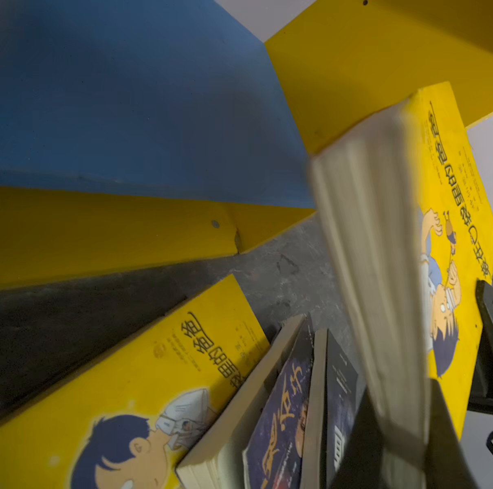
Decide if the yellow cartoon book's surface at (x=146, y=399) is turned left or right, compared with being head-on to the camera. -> right
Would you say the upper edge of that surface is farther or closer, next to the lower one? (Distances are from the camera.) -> farther
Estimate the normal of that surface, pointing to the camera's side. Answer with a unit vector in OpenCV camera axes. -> (0.79, -0.34, -0.51)
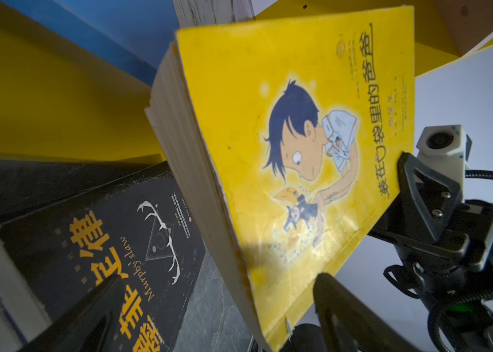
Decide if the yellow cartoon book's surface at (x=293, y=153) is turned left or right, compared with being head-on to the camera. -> right
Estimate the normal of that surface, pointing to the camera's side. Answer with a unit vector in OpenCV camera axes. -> (0.65, 0.05, -0.76)
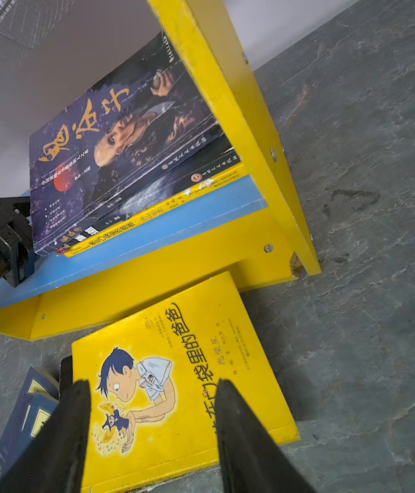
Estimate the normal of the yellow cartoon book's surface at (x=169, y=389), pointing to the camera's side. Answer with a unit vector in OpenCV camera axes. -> (-0.27, -0.44, -0.85)
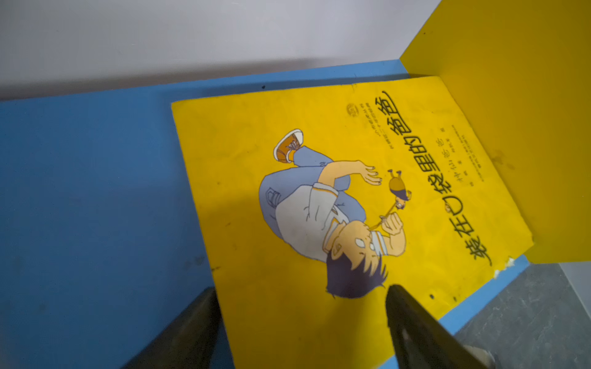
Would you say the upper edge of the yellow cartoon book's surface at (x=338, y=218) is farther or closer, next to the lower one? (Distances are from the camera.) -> farther
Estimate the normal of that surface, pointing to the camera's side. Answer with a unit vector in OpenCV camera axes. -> (0.24, -0.35, -0.91)
